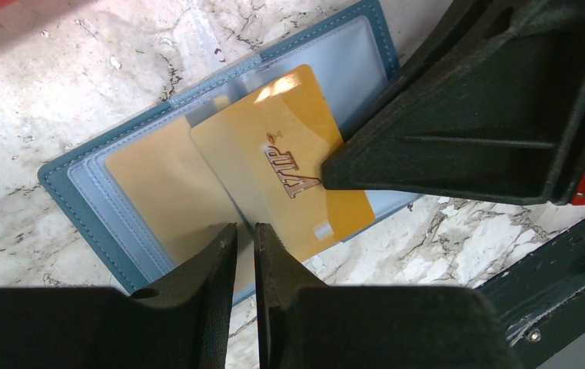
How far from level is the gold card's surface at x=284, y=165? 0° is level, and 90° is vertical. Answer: 8°.
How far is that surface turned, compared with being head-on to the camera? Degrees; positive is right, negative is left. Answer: 15
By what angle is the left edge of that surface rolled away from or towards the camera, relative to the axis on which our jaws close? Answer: 10° towards.
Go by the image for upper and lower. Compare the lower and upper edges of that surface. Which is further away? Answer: Lower.
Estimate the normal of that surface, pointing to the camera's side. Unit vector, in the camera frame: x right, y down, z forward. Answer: x=0.27, y=0.35, z=-0.89
